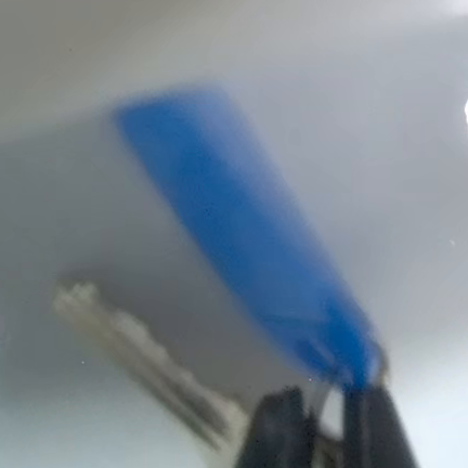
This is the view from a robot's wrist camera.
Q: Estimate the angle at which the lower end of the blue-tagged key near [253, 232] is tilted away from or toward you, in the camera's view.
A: away by 23°
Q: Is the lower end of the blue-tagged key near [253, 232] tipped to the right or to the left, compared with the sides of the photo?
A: right
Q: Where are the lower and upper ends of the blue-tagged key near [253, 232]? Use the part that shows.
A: [361, 393] and [152, 82]
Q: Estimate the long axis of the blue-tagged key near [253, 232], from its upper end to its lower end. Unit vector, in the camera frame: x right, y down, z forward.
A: [0.56, 0.74, 0.36]
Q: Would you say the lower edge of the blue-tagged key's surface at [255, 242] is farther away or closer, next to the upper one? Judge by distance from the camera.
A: farther away
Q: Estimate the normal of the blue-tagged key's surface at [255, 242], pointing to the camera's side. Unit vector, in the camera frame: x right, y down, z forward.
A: [-0.06, 0.47, -0.88]
